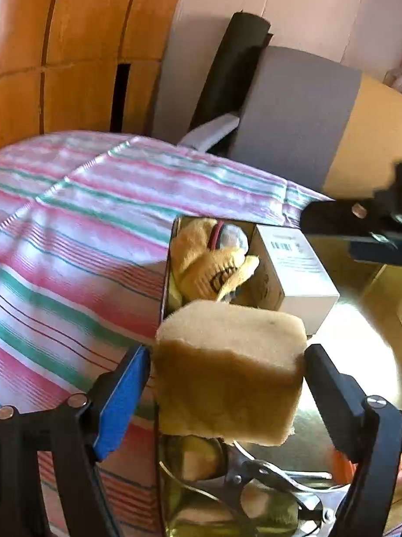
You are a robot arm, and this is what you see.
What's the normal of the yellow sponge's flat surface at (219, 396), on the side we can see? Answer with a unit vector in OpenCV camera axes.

x=-0.28, y=0.12, z=-0.95

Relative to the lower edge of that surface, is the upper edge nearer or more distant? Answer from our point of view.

nearer

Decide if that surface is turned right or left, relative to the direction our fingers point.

left

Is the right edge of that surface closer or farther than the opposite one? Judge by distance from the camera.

closer

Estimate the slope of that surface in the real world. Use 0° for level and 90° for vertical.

58°

